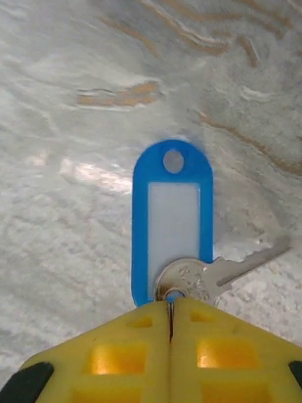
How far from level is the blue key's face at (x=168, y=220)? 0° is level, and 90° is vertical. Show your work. Normal (right, down, forward): x=-0.11, y=0.31, z=-0.94
Up: x=-0.23, y=0.42, z=-0.88
Result: 10°.
